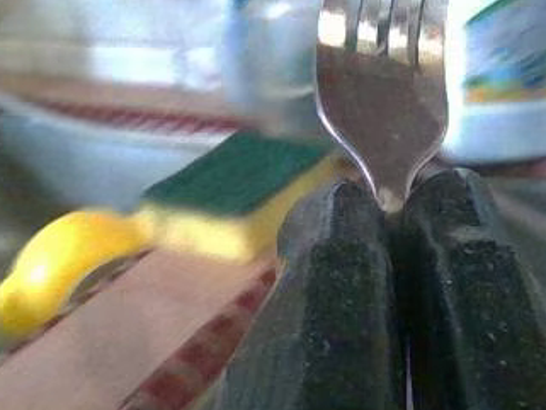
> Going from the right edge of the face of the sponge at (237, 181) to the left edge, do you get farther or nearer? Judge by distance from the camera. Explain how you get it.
Normal (right, down, forward): [-0.13, -0.86, -0.50]
Result: Farther
